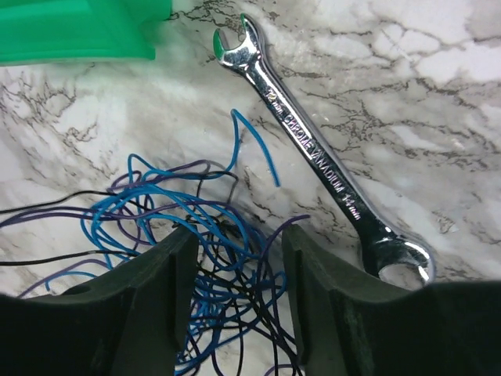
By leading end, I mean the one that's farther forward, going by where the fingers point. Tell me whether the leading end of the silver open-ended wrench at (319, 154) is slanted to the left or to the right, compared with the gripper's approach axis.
To the left.

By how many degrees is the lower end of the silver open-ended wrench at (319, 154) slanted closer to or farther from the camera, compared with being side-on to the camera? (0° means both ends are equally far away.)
Closer to the camera by 5°.

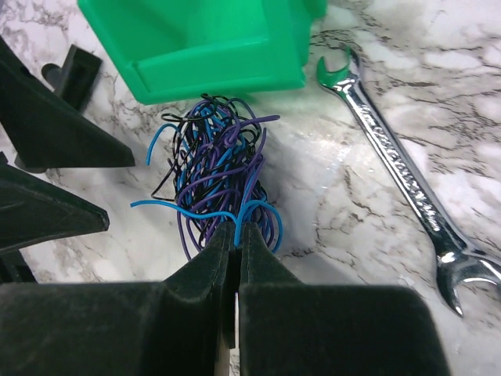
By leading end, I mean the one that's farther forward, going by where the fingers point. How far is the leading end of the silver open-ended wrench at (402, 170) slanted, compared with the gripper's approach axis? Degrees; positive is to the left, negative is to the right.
23

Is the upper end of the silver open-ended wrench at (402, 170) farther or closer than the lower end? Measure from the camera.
Farther.

